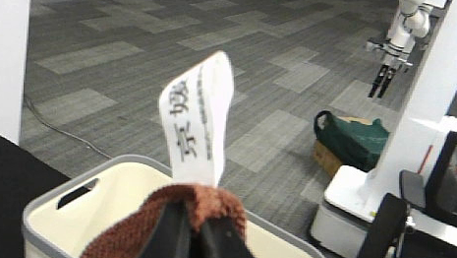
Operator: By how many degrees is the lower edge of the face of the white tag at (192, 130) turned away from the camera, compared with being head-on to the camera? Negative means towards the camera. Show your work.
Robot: Normal (right, down, forward): x=-0.46, y=-0.16, z=-0.88
Result: -11
